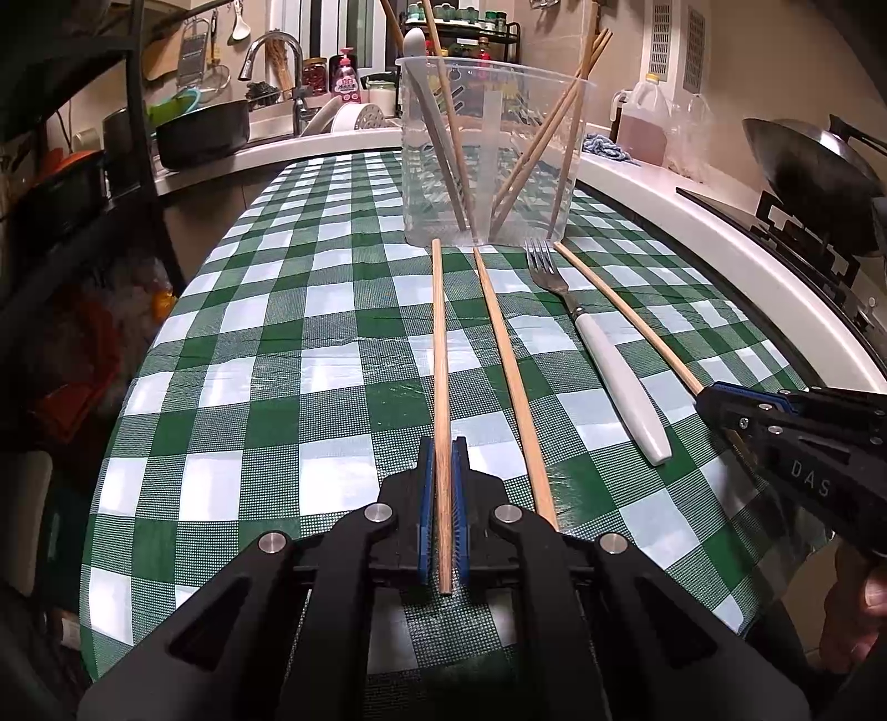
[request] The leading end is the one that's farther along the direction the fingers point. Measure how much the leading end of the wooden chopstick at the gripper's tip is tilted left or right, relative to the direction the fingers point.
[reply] 1 degree left.
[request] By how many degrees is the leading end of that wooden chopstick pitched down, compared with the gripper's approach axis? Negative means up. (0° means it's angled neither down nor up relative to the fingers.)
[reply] -27
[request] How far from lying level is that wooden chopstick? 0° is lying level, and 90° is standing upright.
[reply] 2 degrees.
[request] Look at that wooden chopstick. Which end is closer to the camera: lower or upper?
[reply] The lower end.
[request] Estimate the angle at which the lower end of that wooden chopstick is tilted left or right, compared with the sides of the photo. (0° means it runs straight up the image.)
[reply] 2 degrees right.
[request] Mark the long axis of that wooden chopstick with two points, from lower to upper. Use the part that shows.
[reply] (447, 594) and (437, 238)
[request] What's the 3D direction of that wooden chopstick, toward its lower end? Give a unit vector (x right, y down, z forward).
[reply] [0.02, 0.67, -0.74]
